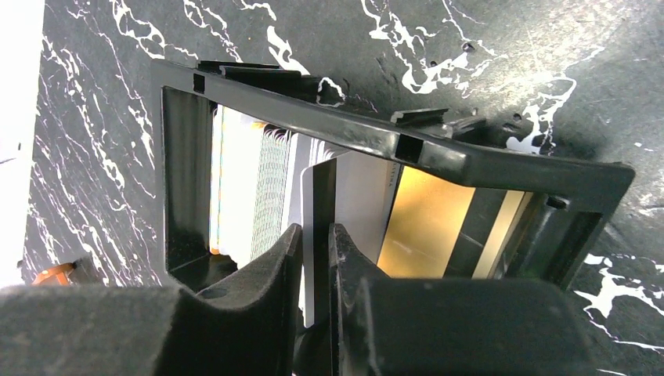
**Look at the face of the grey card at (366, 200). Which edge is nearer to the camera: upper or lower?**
the upper edge

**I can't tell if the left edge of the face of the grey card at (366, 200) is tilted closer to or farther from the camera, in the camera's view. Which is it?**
closer to the camera

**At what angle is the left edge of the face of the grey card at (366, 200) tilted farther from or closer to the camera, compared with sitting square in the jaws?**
closer to the camera by 48°

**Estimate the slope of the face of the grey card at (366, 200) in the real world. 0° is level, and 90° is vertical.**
82°

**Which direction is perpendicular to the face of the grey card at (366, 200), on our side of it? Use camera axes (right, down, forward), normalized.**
(0.75, 0.27, -0.61)

